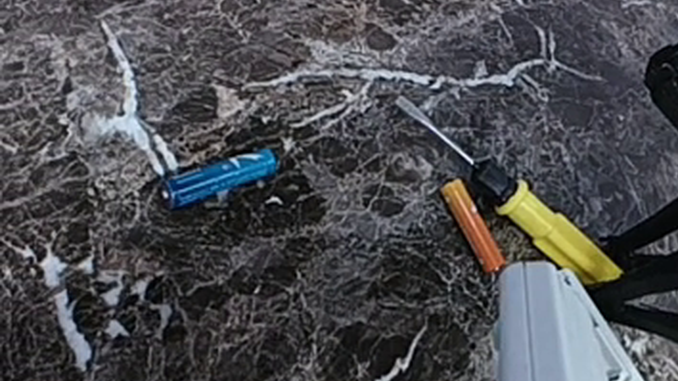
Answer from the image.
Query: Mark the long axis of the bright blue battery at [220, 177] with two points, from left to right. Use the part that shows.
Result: [163, 197] and [277, 159]
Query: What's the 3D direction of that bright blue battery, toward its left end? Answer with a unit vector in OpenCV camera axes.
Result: [-0.82, 0.25, -0.52]
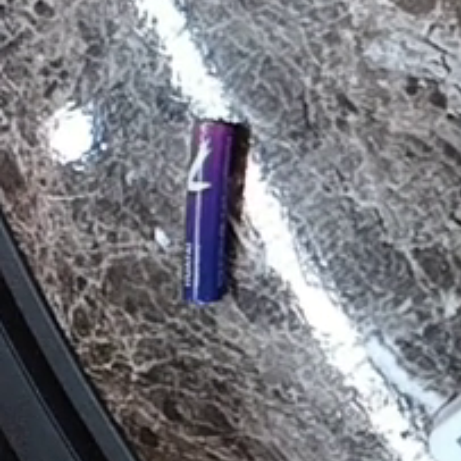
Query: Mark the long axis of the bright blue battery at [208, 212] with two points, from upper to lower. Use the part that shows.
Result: [216, 121] and [205, 303]
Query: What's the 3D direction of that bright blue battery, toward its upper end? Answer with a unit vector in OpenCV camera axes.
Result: [0.04, -1.00, -0.09]
